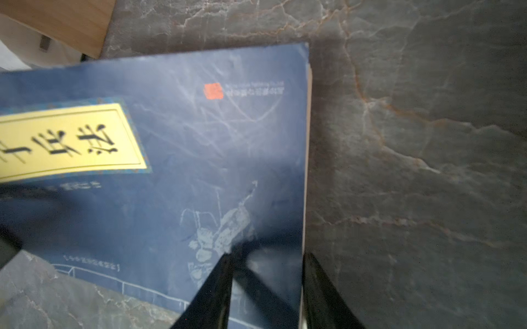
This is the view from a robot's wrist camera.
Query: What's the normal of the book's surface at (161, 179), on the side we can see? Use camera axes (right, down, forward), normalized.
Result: (-0.20, 0.27, -0.94)
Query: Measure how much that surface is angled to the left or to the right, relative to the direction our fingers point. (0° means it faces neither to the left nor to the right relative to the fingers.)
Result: left by 11 deg
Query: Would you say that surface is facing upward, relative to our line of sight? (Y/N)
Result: N
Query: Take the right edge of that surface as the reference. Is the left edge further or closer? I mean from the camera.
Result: further
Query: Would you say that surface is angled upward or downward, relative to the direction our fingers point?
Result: up
